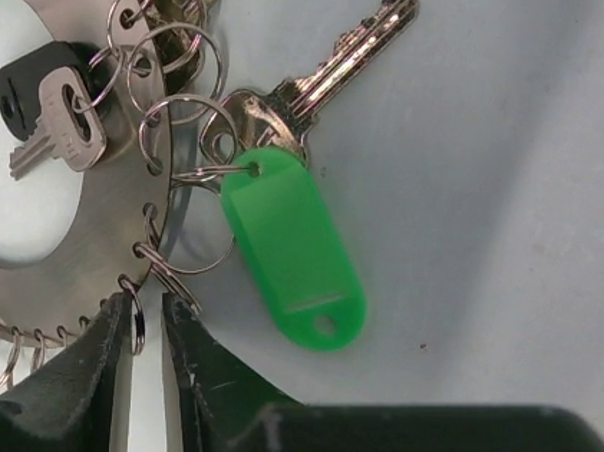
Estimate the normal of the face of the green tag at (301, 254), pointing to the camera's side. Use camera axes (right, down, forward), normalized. x=-0.17, y=0.20, z=-0.96
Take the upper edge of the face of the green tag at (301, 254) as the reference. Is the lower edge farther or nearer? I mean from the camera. farther
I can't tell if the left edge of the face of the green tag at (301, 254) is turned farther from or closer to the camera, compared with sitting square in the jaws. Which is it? farther from the camera
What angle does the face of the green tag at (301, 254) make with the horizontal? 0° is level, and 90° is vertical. 8°
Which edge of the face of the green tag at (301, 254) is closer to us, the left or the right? the right edge
